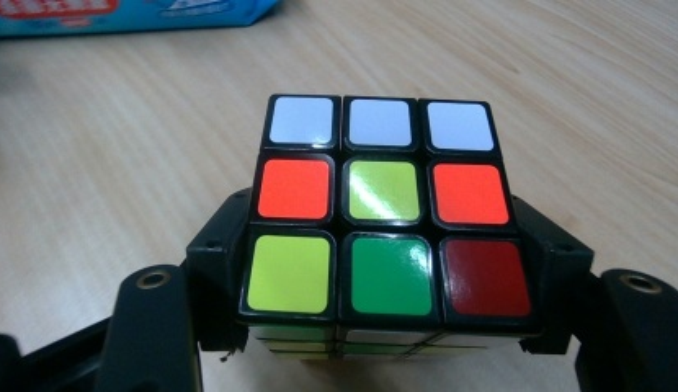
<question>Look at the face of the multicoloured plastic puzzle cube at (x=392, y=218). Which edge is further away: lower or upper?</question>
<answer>the upper edge</answer>
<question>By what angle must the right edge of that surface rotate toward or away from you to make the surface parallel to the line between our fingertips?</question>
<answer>turn it 2 degrees away from me</answer>
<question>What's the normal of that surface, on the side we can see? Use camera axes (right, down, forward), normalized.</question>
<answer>x=-0.01, y=-0.49, z=-0.87</answer>
